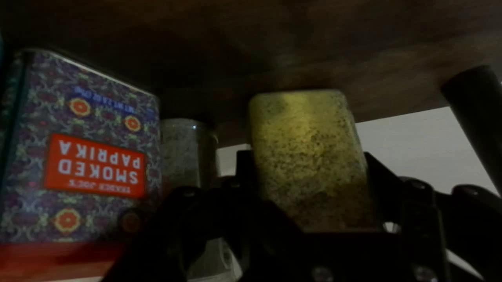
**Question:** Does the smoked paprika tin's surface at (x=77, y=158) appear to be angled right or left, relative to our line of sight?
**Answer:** Right.

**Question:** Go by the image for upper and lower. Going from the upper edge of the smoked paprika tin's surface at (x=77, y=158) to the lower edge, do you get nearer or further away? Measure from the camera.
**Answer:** Nearer.

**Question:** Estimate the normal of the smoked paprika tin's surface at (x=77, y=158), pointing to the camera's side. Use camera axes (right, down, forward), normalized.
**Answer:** (0.78, -0.34, -0.52)

